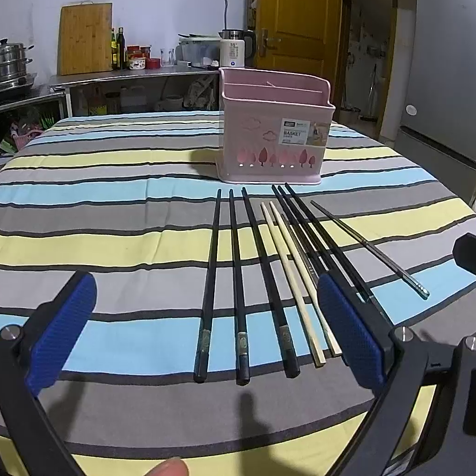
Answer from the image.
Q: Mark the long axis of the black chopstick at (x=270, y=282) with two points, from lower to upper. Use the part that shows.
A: (x=293, y=377) and (x=242, y=187)
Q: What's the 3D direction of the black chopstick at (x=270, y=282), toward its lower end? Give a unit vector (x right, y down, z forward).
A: [0.14, 0.65, -0.75]
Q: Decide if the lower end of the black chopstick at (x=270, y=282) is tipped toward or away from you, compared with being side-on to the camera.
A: Toward.
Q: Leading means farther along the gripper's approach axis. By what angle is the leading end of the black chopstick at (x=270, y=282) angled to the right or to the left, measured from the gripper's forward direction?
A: 2° left.
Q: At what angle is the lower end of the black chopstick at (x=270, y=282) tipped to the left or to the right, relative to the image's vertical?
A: 15° right.
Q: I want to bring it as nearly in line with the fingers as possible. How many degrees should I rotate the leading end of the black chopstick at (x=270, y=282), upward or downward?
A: Turn it 16° down.
